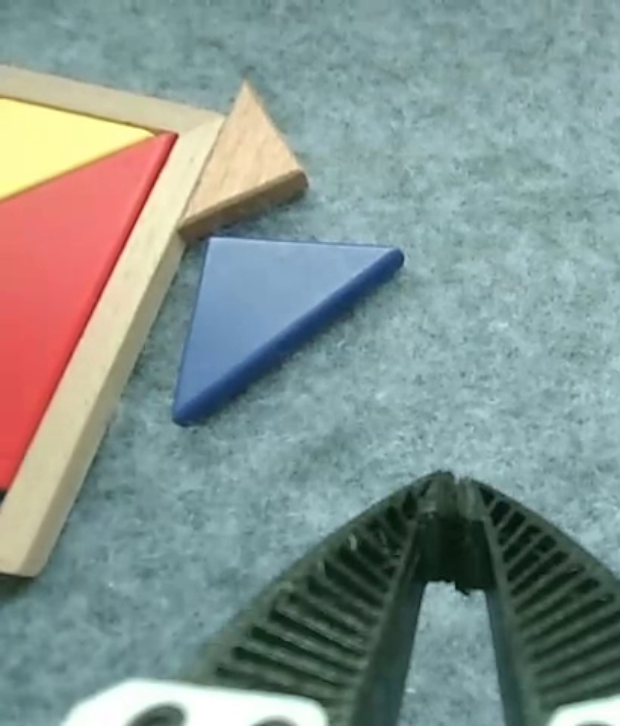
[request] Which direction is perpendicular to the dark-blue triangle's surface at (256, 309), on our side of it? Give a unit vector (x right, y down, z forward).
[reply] (-0.19, -0.36, -0.91)
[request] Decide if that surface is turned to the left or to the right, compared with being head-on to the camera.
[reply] left
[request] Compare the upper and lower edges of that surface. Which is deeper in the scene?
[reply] upper
